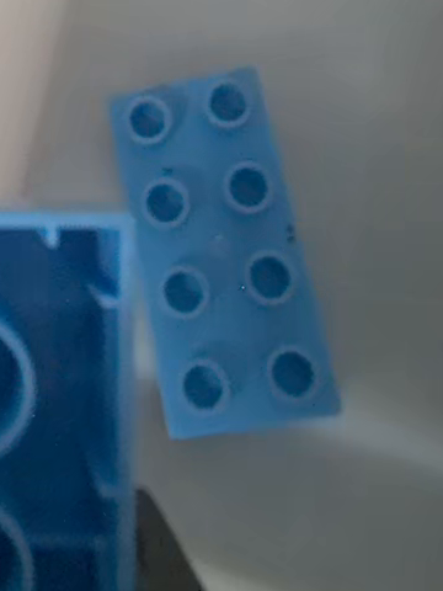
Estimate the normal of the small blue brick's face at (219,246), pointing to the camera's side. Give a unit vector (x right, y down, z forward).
x=0.06, y=-0.06, z=-1.00

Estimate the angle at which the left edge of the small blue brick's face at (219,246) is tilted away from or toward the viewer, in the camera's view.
3 degrees toward the viewer

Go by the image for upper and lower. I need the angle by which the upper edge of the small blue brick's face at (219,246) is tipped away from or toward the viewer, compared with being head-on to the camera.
6 degrees away from the viewer

